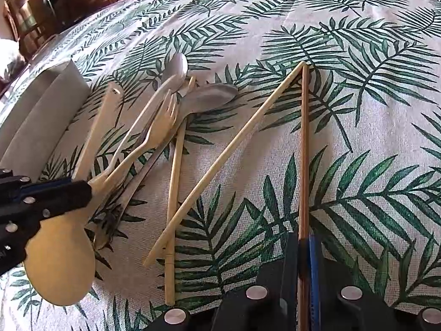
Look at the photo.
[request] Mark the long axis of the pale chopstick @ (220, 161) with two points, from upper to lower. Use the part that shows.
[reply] (305, 63) and (145, 266)
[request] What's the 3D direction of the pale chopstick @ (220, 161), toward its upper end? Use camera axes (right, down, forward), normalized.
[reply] [0.59, -0.75, 0.30]
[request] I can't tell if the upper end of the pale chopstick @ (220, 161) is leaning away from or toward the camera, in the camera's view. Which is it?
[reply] Away from the camera
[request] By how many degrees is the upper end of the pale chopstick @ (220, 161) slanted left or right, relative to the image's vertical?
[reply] Right by 38 deg
